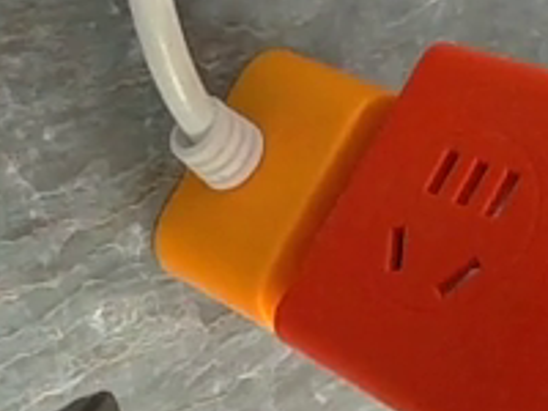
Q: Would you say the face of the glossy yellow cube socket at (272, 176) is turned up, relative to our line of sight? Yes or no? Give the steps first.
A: Normal (right, down, forward): [-0.57, -0.37, -0.73]
Result: Yes.
